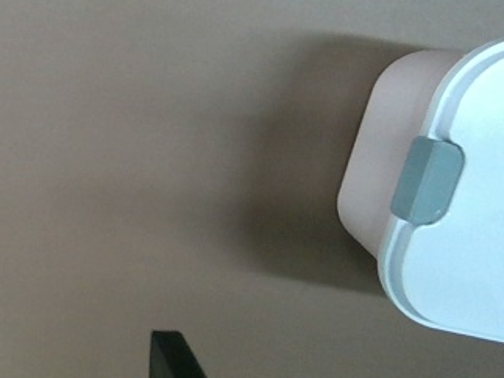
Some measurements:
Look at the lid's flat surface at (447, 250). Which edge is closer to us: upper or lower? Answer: upper
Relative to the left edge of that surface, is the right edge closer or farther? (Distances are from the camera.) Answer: farther
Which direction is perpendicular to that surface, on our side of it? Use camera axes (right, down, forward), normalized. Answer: (0.31, 0.33, -0.89)
